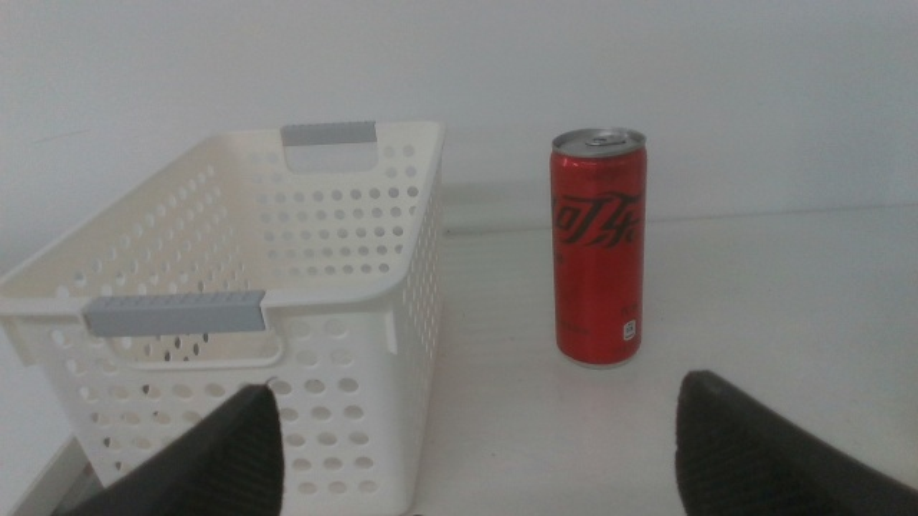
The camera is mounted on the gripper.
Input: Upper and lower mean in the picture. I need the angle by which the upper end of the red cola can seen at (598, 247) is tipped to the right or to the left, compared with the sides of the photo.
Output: to the left by 1°
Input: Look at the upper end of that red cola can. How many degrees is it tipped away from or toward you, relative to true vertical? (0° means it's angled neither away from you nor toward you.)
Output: toward me by 2°
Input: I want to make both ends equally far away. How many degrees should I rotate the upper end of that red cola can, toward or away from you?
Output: turn it away from me by 29°
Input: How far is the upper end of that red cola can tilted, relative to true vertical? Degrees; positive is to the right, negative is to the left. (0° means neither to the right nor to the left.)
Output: -1
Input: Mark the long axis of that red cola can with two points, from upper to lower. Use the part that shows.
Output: (596, 128) and (599, 366)
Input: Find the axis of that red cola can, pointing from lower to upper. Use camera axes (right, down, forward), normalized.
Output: x=-0.12, y=-0.88, z=-0.47
